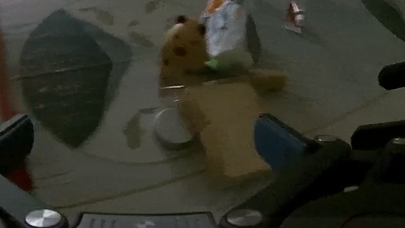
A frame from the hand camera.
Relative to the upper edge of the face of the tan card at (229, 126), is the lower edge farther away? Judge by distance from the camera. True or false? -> False
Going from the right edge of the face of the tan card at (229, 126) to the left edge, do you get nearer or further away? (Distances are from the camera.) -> Nearer
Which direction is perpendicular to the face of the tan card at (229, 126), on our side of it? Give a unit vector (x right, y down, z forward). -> [0.38, -0.58, -0.72]
